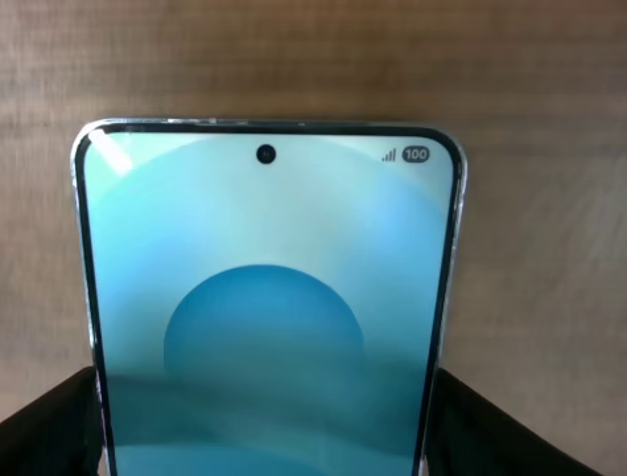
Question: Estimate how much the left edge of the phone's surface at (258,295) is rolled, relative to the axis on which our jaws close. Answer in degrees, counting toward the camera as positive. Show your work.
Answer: Normal (right, down, forward): (0.09, 0.26, -0.96)
Line between the fingertips: (0.99, 0.01, 0.10)
Result: 0

